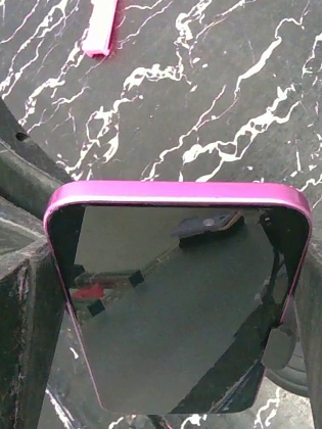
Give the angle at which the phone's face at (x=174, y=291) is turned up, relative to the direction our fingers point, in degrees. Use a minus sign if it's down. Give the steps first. Normal (right, down, forward): (-0.05, 0.64, -0.77)
Fingers: (0.05, -0.80, 0.59)
Result: 13
